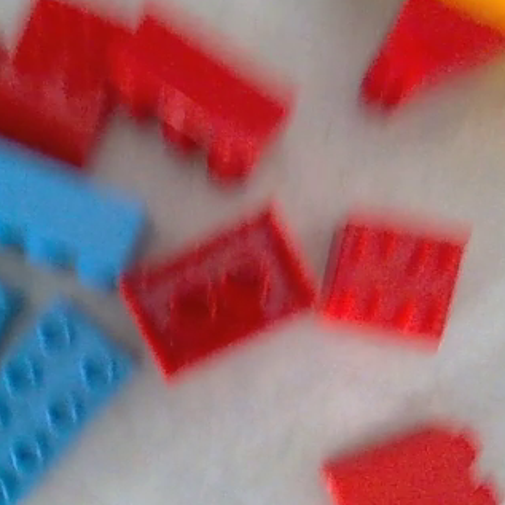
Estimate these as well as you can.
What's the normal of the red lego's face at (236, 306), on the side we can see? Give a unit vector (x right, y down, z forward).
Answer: (0.05, -0.11, -0.99)
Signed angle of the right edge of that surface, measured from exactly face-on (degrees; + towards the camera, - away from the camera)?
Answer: -2
